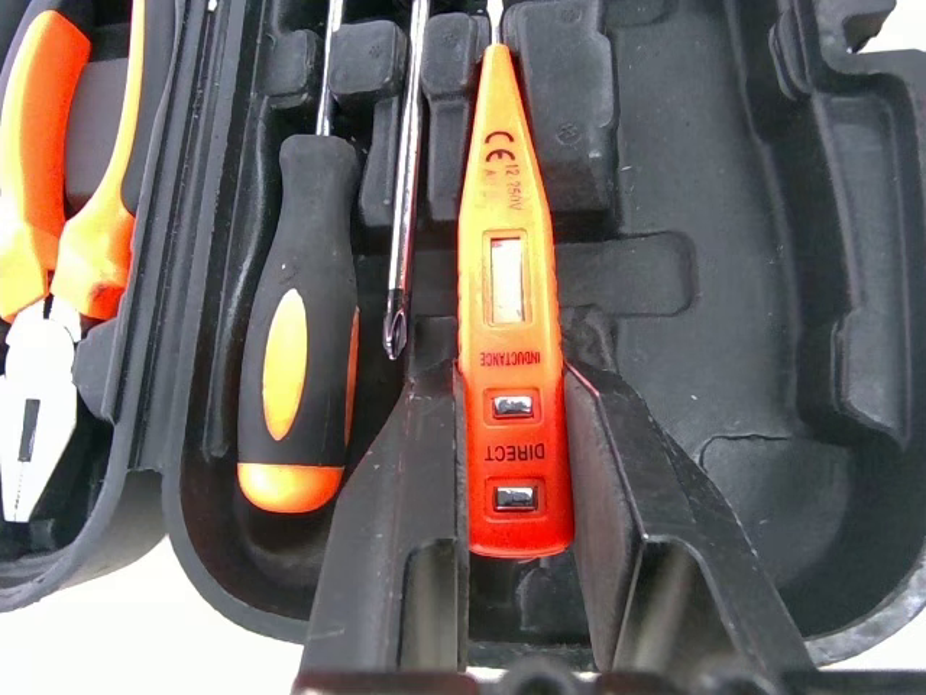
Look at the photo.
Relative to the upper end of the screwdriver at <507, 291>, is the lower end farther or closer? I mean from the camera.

closer

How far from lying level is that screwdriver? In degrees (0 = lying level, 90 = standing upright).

12°

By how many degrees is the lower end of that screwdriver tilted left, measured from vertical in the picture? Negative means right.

-4

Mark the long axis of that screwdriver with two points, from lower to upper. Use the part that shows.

<524, 558> and <487, 0>

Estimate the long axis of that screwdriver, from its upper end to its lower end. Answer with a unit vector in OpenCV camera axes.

x=0.03, y=0.92, z=-0.39

